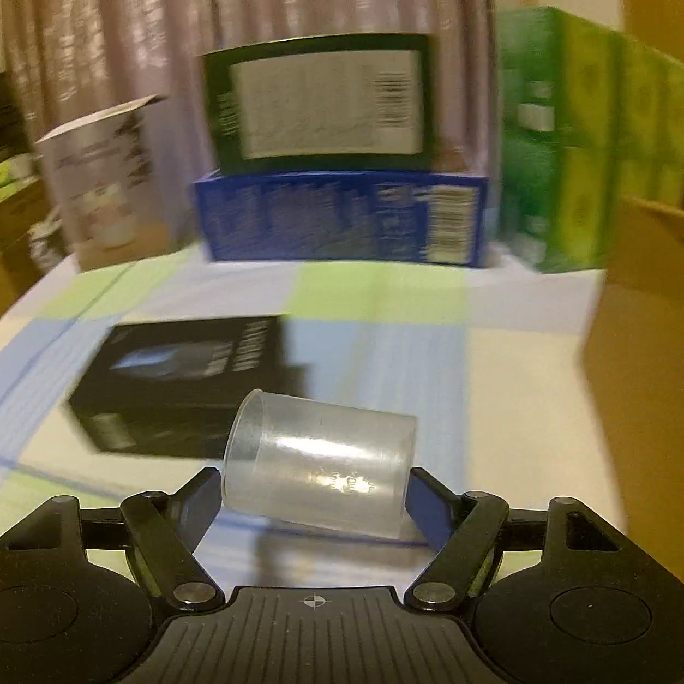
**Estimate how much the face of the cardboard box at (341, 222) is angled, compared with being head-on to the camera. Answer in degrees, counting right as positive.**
-9

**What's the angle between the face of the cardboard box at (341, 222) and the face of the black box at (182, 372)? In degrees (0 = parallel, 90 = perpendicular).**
86°.

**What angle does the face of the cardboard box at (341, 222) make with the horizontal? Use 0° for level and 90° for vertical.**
88°.

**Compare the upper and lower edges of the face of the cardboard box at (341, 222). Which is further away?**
Lower.

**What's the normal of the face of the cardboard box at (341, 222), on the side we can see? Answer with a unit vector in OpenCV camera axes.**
x=-0.15, y=0.59, z=-0.80

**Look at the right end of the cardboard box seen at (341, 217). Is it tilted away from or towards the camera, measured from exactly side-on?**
Towards.

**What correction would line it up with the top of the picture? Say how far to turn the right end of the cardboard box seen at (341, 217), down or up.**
Turn it up by 1°.

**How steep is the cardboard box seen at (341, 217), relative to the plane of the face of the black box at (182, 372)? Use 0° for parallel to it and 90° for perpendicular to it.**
1°.

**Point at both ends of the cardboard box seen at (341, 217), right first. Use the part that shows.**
(487, 227) and (195, 220)

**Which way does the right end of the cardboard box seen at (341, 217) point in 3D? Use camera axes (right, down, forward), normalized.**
x=0.99, y=0.07, z=-0.13

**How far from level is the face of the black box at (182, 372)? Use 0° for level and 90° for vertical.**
1°.

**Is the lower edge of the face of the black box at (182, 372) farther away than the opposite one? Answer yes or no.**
No.

